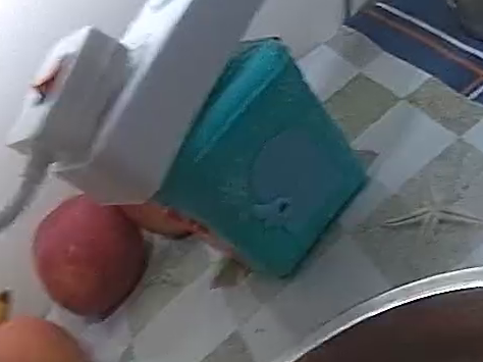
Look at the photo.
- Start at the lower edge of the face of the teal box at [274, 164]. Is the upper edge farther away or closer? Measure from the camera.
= closer
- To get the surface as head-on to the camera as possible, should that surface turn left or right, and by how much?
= turn it left by 35°
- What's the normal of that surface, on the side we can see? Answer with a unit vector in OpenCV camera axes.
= [0.52, 0.17, -0.84]
